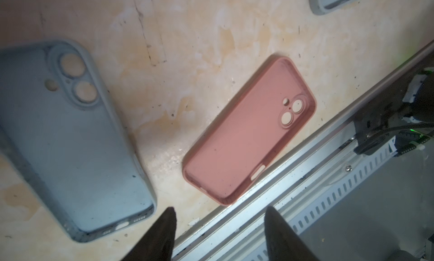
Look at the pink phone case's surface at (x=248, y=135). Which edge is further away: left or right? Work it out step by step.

Normal (right, down, forward): [0.26, 0.32, -0.91]
Result: right

